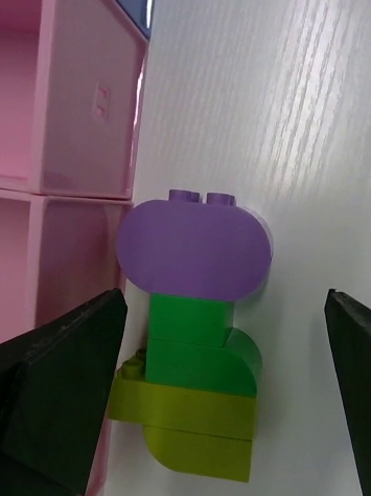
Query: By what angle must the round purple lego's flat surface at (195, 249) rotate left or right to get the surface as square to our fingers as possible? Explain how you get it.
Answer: Normal (right, down, forward): (-0.24, 0.09, -0.97)
Fingers: (0.08, -0.76, 0.65)
Result: Turn it right by 9°.
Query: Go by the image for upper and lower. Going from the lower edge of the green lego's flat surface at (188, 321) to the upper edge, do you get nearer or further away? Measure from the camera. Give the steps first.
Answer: Normal (right, down, forward): (-0.25, 0.11, -0.96)
Result: Nearer.
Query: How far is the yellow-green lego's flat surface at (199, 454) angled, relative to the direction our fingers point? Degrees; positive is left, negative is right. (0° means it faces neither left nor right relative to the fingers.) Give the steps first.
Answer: Normal (right, down, forward): (-0.25, 0.07, -0.97)
Fingers: (0.08, -0.76, 0.65)
Result: 9
